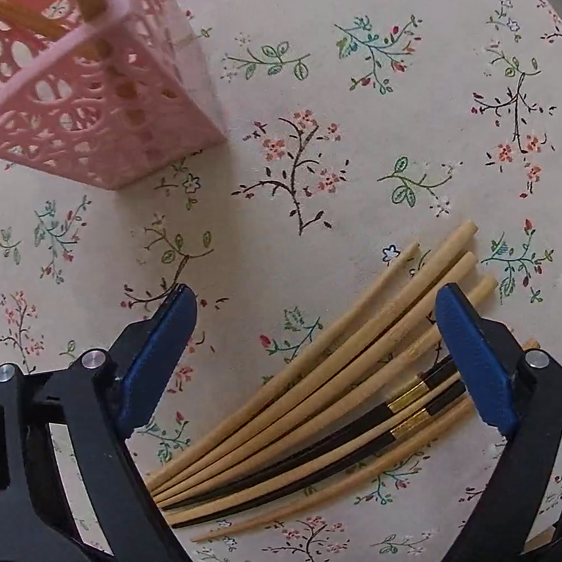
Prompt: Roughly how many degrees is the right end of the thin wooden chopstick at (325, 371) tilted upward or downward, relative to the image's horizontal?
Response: Up by 40°

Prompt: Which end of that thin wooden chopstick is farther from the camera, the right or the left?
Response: Left

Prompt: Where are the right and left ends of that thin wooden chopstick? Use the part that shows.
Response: (474, 224) and (157, 489)

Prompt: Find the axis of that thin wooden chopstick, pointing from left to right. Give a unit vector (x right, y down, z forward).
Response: [0.71, -0.68, -0.17]

